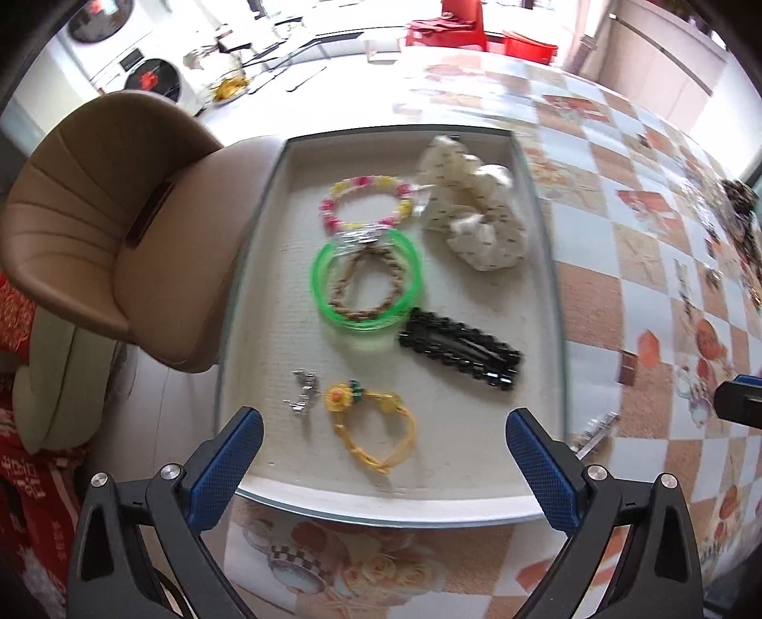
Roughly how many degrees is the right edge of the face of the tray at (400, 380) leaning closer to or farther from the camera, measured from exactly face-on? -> 4 degrees closer to the camera
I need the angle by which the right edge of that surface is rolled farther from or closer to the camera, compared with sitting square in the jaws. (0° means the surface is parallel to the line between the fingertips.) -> 8 degrees closer to the camera
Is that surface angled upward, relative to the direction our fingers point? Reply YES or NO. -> YES
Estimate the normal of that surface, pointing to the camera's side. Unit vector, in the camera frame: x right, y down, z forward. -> [-0.13, -0.33, -0.94]
